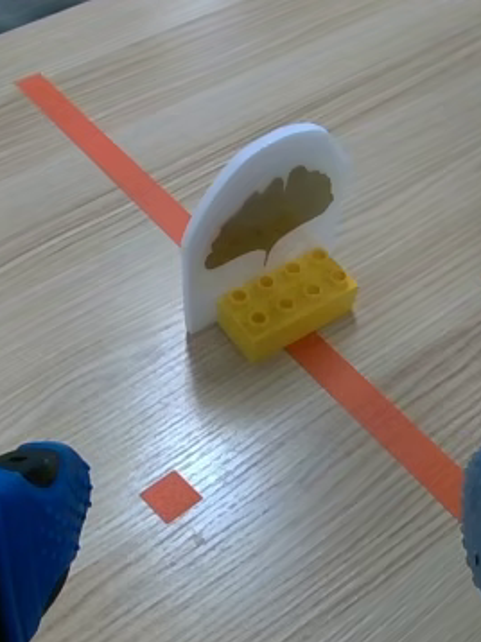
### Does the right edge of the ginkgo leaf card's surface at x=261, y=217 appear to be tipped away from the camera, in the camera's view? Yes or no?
yes

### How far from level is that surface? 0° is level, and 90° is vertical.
88°

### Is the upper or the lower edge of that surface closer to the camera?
the upper edge

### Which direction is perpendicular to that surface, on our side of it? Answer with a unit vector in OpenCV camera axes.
x=0.54, y=0.62, z=-0.56

